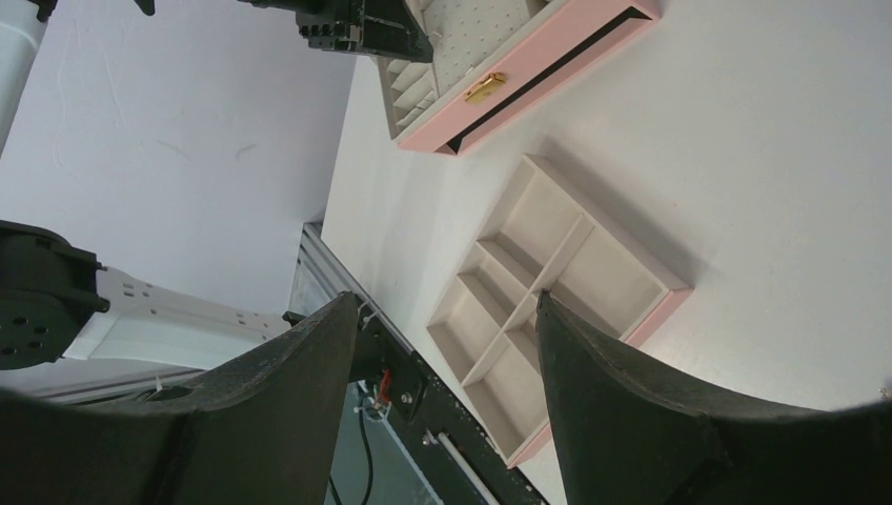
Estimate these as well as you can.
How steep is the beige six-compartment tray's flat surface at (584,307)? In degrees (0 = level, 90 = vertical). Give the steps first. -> Normal (right, down, forward): x=-0.77, y=0.02, z=-0.63
Up: x=-0.78, y=0.01, z=-0.63
Result: 0°
